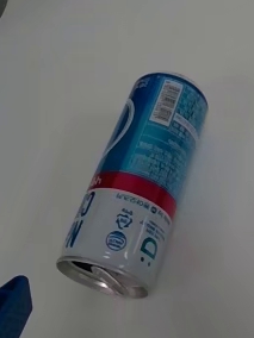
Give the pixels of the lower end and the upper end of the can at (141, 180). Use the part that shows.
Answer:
(100, 290) and (181, 76)
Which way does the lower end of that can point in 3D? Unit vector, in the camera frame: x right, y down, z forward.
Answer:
[-0.33, 0.83, -0.45]
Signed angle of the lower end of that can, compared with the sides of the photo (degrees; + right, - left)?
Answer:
-21
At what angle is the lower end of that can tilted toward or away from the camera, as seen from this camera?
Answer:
27° toward
